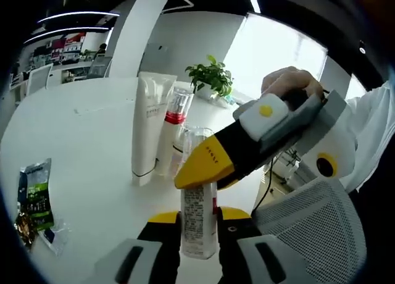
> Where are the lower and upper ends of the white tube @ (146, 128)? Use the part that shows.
(141, 185) and (159, 72)
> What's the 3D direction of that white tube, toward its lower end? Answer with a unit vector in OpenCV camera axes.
x=-0.33, y=0.82, z=0.47
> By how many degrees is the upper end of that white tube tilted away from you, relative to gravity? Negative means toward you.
2
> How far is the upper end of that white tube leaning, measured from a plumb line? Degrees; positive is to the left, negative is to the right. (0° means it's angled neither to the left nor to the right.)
0
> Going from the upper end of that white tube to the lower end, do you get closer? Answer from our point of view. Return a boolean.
false
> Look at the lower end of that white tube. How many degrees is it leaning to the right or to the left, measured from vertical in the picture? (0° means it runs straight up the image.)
left by 9 deg
